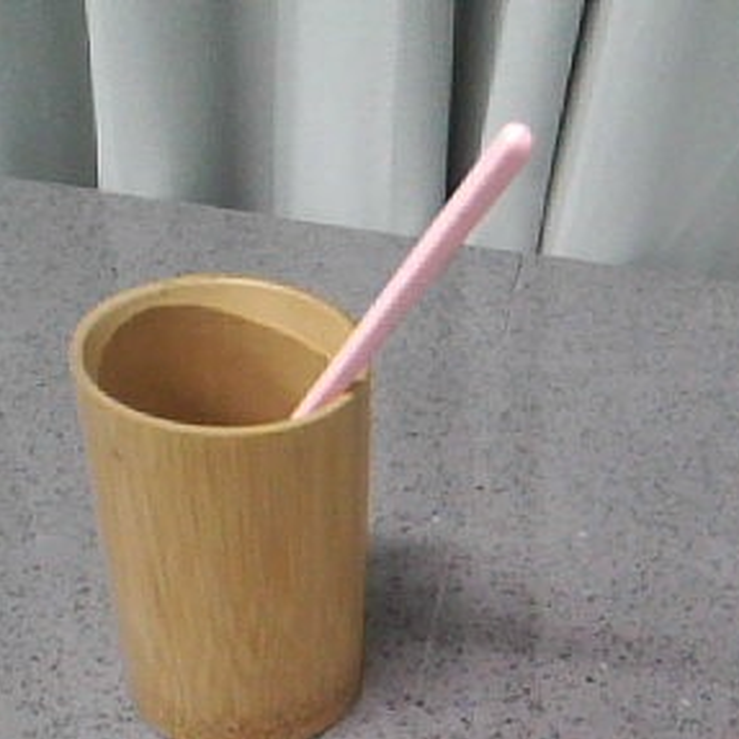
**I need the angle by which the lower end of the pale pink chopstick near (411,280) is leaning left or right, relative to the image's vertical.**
38° left

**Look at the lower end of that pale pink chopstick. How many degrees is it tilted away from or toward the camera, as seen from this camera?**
38° away

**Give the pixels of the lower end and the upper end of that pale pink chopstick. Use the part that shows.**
(300,424) and (527,128)

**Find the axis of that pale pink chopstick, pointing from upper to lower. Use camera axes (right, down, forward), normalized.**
(-0.47, 0.58, 0.67)

